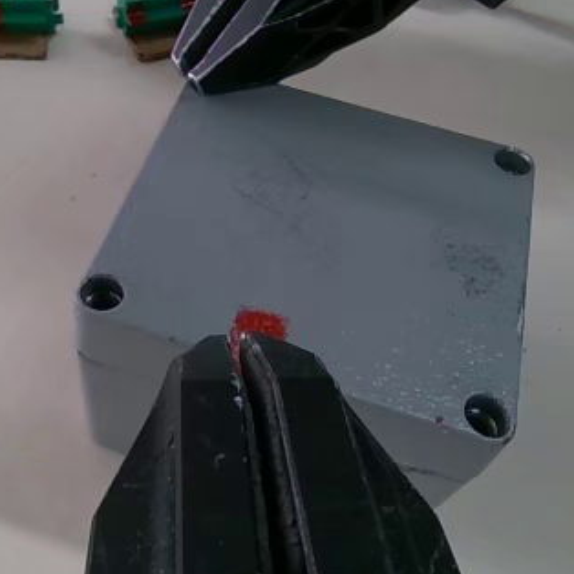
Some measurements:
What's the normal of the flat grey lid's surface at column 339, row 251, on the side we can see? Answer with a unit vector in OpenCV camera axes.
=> x=0.19, y=-0.56, z=-0.80
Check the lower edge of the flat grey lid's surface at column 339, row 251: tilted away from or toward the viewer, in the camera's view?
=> Toward.
